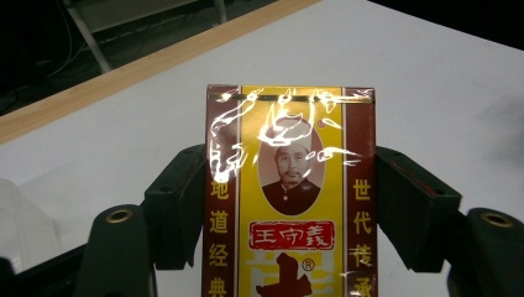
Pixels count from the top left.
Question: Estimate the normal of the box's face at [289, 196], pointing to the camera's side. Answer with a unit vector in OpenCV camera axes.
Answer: (0.01, -0.17, -0.99)

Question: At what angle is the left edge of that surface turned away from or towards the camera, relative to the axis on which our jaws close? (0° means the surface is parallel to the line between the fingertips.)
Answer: 0 degrees

